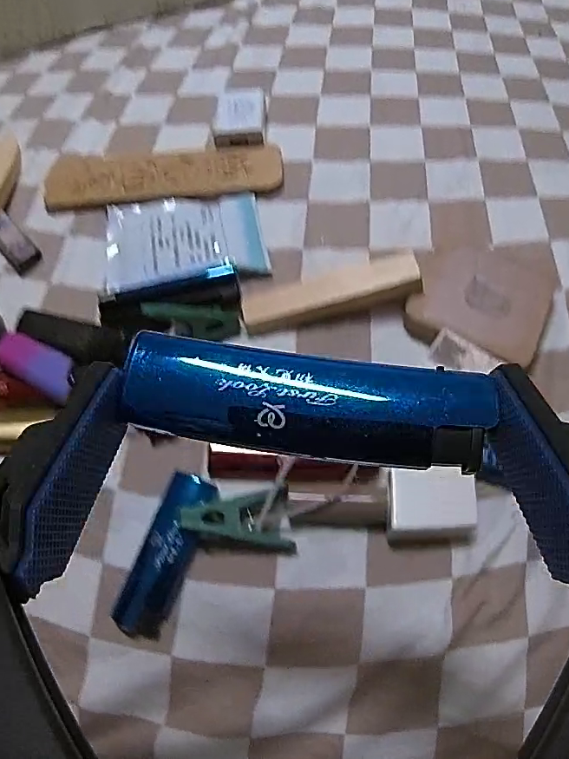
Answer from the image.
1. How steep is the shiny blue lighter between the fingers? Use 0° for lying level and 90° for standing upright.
5°
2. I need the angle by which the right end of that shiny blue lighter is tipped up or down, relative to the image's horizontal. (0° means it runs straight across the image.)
down by 9°
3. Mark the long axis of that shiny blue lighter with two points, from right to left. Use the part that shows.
496,427 and 122,371
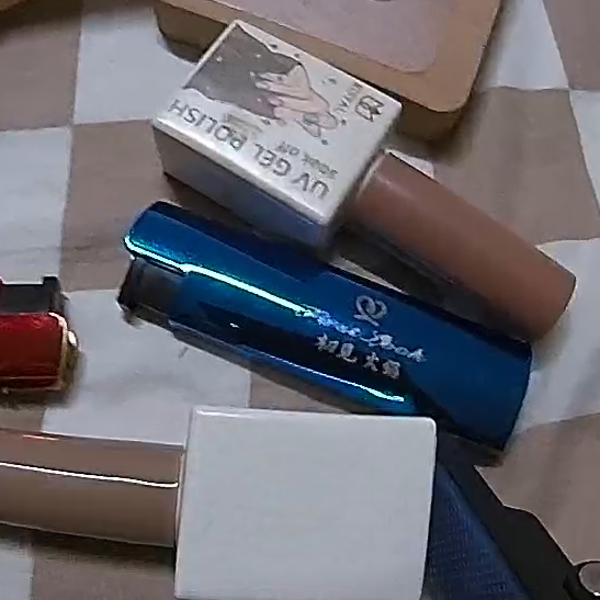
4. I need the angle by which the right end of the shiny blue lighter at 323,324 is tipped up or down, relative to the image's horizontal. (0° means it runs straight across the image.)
down by 21°
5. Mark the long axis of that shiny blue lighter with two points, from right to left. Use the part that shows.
522,402 and 122,245
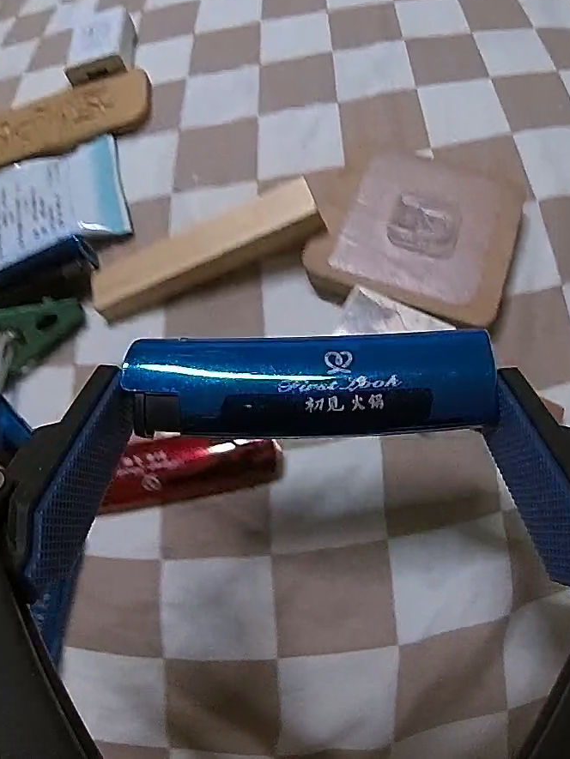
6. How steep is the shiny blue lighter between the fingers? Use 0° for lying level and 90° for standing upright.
4°
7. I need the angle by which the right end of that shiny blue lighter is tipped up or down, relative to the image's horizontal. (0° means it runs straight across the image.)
up by 1°
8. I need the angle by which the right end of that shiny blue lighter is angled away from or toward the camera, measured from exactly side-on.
toward by 2°
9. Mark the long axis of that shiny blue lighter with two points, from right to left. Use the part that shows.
497,377 and 120,387
